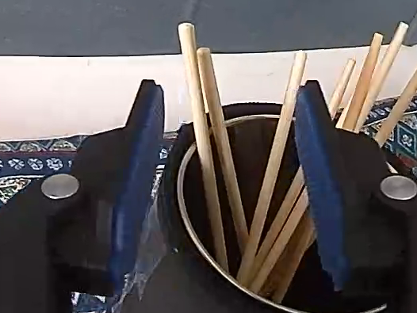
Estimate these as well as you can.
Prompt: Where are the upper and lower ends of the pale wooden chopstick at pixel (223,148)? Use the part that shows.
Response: (201,47) and (246,248)

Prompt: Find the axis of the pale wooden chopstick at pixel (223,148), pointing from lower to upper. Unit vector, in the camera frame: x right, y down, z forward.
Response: x=-0.20, y=-0.87, z=-0.46

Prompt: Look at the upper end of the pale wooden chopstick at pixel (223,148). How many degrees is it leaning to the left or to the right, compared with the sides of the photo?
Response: left by 13°

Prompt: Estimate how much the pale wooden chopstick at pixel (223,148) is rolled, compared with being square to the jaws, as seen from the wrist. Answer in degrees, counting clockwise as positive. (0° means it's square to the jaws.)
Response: -11

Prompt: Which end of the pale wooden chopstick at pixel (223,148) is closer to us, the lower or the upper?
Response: upper

